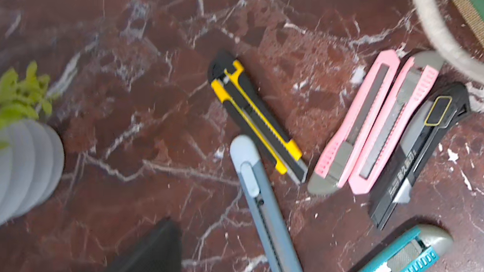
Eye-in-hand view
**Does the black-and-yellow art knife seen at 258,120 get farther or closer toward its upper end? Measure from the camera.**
Farther.

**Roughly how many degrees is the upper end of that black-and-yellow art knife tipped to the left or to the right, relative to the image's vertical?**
37° left.

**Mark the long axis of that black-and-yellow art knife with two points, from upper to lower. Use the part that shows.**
210,58 and 304,181

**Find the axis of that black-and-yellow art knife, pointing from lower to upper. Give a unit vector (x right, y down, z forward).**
[-0.61, -0.77, 0.19]

